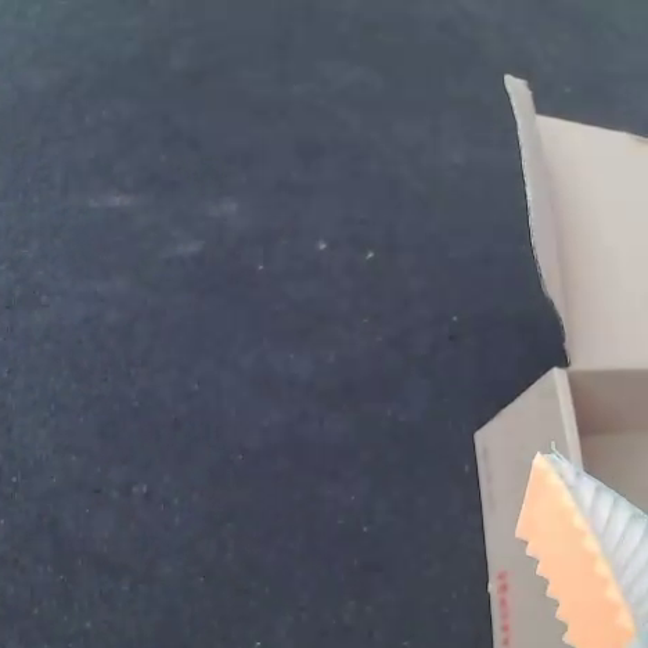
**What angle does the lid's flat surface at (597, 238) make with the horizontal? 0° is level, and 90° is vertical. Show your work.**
Normal (right, down, forward): (0.24, -0.37, -0.90)
Up: (0.23, -0.43, -0.87)
Result: 4°

